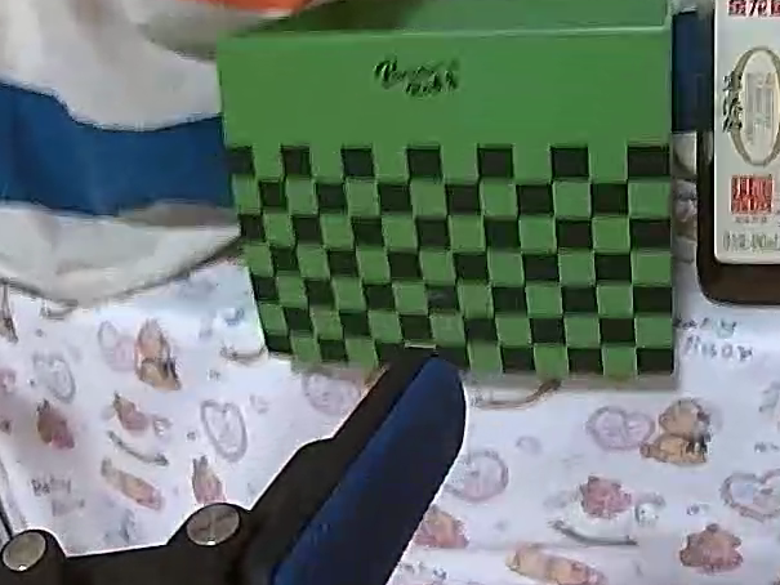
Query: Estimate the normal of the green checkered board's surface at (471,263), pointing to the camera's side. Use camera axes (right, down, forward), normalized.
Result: x=-0.32, y=0.46, z=-0.83
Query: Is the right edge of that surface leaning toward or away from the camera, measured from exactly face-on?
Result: Toward the camera.
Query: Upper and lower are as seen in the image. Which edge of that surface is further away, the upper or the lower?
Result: The lower edge.
